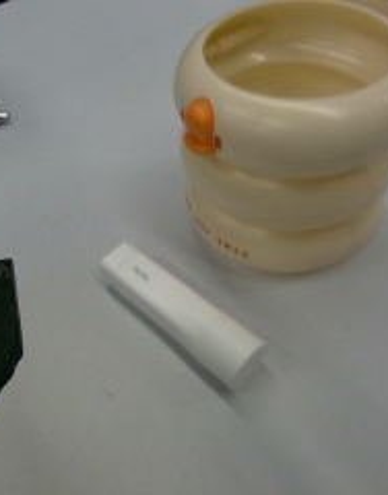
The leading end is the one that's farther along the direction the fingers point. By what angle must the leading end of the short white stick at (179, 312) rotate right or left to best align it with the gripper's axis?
Turn it 48 degrees right
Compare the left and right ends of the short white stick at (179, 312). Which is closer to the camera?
The right end
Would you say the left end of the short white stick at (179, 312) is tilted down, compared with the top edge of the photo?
No
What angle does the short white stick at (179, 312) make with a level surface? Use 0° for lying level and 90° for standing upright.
3 degrees
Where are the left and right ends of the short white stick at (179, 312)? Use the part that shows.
(106, 255) and (256, 370)
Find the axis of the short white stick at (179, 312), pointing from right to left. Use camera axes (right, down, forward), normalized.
x=-0.73, y=-0.47, z=0.49
